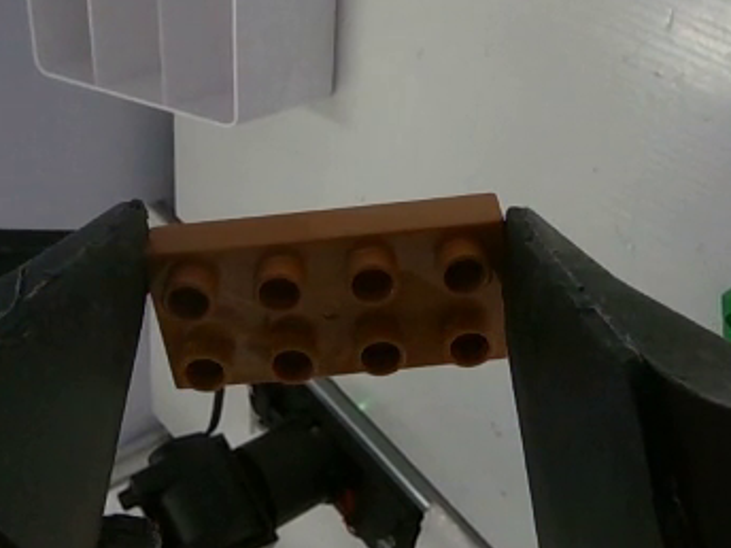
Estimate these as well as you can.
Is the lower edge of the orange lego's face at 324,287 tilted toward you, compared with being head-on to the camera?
No.
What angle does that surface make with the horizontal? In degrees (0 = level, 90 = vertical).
54°.
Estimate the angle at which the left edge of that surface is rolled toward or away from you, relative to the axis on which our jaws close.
Toward by 2°.
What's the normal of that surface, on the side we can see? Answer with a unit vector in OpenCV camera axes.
x=0.04, y=0.52, z=-0.86
